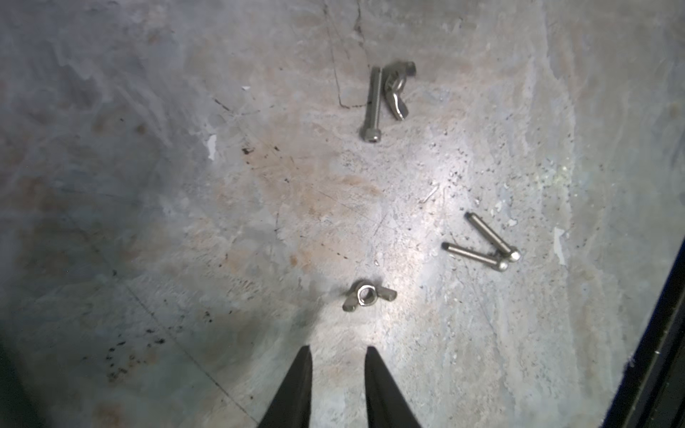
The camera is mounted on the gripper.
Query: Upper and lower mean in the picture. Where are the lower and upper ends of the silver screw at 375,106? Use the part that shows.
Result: 372,142 and 378,66
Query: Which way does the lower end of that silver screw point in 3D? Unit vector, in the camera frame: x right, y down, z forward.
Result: x=-0.09, y=1.00, z=0.00
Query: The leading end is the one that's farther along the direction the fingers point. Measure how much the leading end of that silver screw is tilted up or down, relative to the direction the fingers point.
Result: 63 degrees up
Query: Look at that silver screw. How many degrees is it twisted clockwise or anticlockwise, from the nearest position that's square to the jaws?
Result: 6 degrees clockwise
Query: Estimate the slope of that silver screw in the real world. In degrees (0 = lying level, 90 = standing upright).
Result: 5 degrees
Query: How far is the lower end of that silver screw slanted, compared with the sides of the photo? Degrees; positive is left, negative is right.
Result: 5
